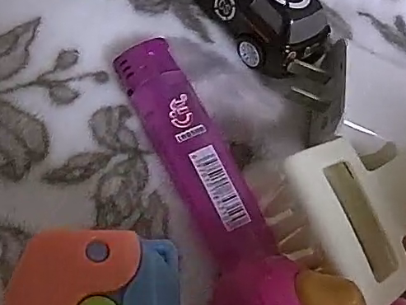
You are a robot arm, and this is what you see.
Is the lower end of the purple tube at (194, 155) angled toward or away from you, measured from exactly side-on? toward
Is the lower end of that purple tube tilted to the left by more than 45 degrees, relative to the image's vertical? no
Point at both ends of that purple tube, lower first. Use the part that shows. (249, 267) and (134, 46)
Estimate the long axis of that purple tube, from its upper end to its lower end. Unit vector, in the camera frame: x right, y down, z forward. x=0.45, y=0.87, z=-0.18
